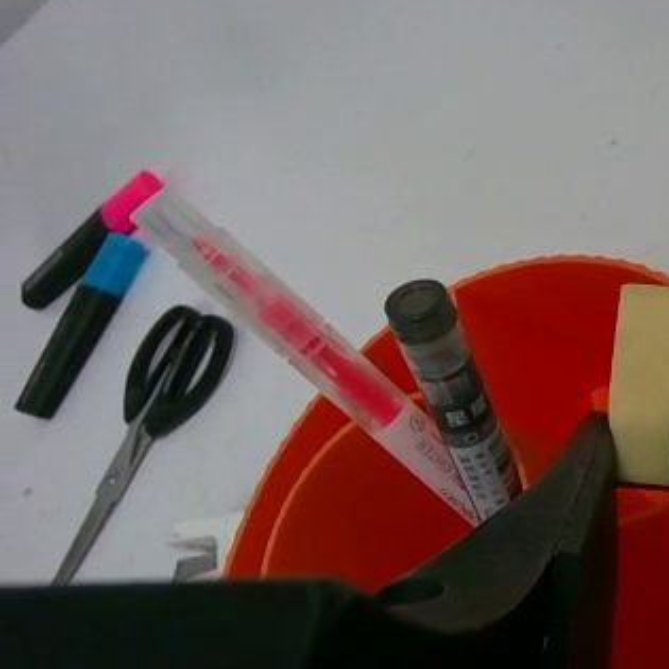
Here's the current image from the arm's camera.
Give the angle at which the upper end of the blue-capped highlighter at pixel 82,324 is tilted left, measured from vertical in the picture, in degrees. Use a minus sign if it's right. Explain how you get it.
Ends: upper 131,239; lower 31,414
Result: -30
